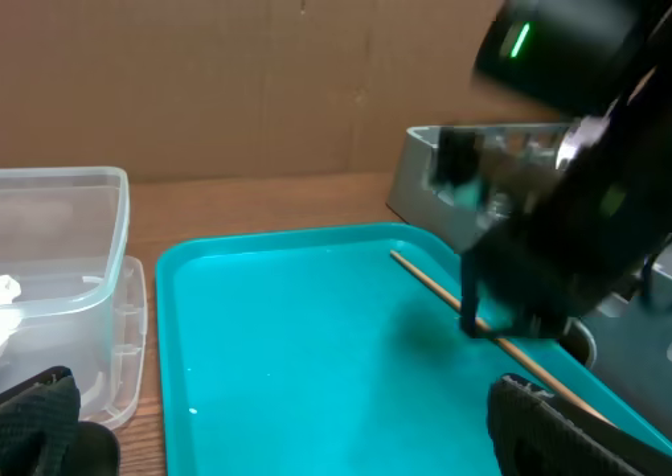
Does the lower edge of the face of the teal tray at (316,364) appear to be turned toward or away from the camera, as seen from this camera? toward
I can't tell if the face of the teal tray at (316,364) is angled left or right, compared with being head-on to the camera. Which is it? right
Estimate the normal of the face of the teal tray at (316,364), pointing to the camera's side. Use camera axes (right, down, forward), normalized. (0.12, -0.86, -0.50)
